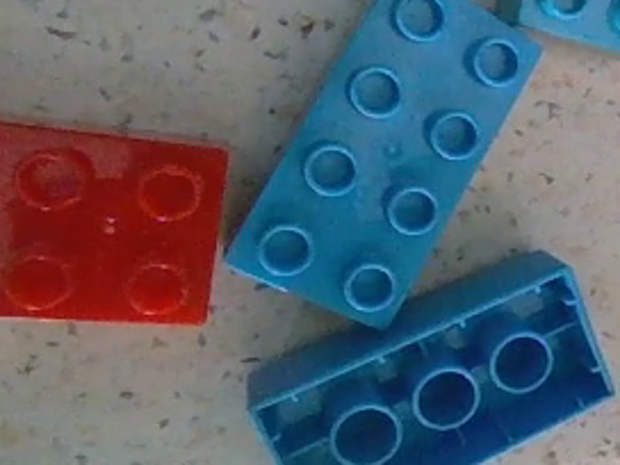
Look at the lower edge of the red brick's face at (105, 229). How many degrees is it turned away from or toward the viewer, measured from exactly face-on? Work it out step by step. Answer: Normal (right, down, forward): (0.10, 0.16, -0.98)
Result: away by 9°
